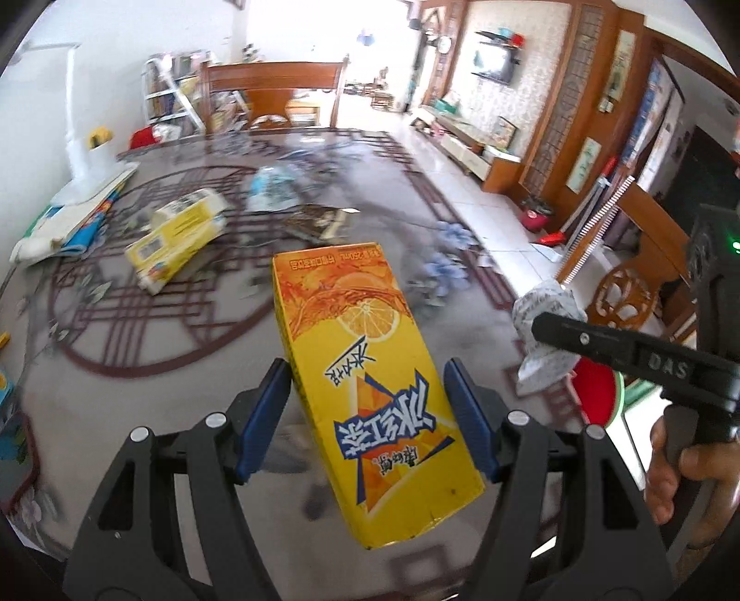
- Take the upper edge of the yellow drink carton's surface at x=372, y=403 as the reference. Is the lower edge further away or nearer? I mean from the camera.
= Nearer
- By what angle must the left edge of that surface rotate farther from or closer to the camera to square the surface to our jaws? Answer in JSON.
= {"turn": "farther", "degrees": 12}
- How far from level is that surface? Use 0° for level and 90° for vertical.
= 11°
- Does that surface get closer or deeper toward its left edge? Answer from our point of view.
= Closer
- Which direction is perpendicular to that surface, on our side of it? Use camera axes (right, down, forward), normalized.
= [0.23, -0.49, -0.84]
